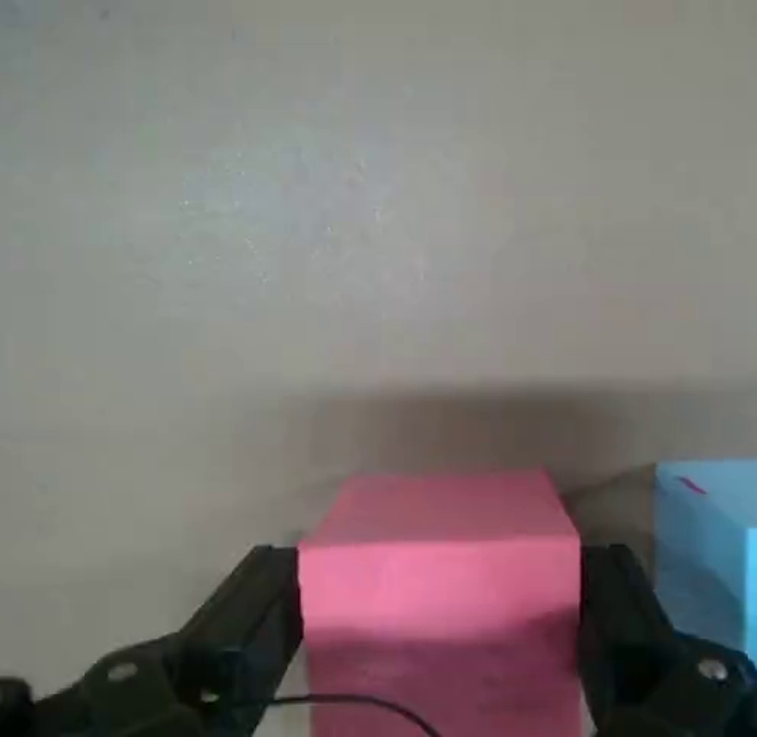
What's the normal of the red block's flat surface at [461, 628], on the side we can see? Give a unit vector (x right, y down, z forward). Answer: [-0.14, 0.03, -0.99]
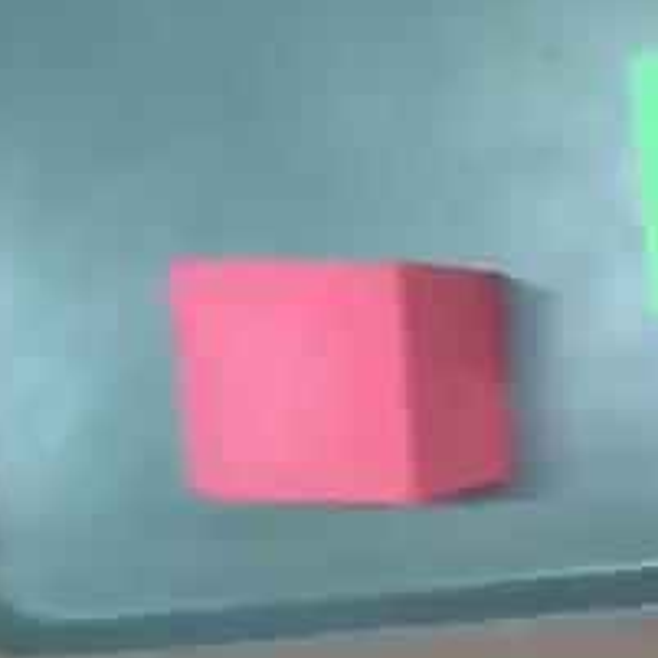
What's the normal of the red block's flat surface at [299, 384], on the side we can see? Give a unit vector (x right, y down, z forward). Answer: [-0.48, 0.00, -0.88]
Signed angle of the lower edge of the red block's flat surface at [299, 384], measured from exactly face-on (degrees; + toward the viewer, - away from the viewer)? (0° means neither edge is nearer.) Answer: -2
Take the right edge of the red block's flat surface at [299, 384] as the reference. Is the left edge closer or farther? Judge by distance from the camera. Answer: Farther
